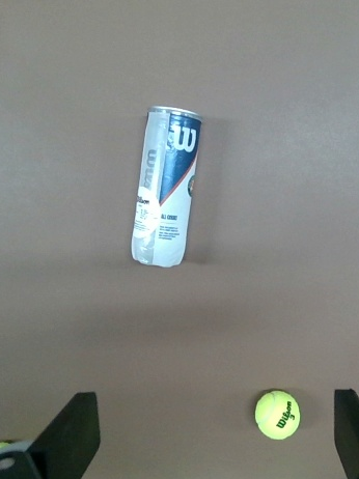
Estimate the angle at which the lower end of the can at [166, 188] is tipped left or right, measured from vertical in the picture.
8° left
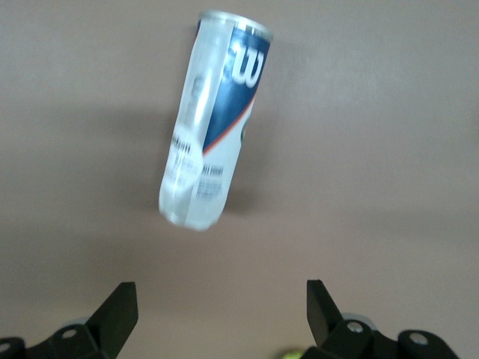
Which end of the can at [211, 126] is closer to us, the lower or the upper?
upper
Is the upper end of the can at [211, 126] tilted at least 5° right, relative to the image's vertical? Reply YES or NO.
YES
